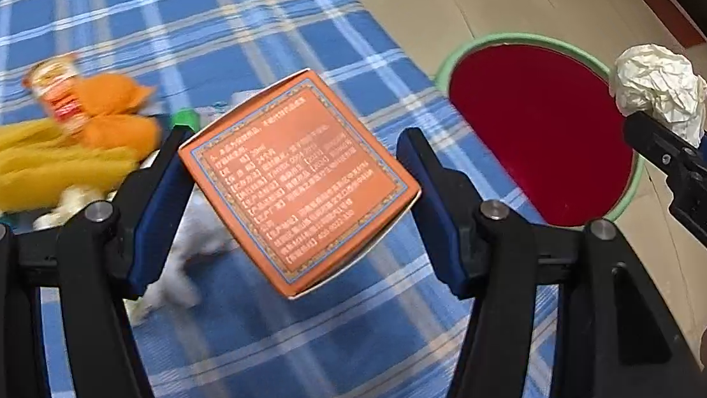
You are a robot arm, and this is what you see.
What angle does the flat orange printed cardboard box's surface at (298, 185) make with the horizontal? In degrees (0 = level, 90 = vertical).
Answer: 10°.
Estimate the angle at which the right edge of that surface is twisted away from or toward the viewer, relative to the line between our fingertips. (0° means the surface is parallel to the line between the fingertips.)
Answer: 4° away.
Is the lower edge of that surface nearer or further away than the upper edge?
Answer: Nearer.
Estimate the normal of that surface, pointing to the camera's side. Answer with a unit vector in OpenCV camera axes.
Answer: [0.21, -0.23, -0.95]
